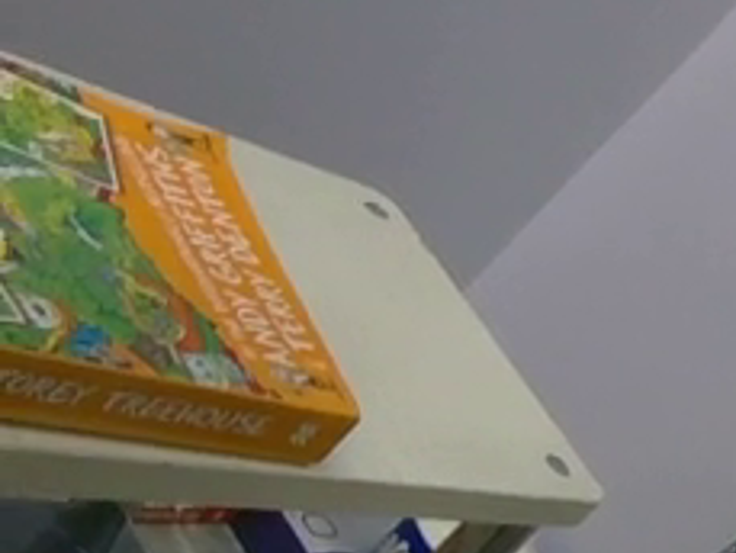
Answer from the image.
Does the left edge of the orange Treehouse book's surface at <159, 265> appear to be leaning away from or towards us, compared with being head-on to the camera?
Towards
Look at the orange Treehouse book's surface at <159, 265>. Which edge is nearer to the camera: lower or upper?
Lower
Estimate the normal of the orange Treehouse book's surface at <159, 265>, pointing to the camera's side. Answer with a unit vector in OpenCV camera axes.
(0.60, -0.69, -0.40)
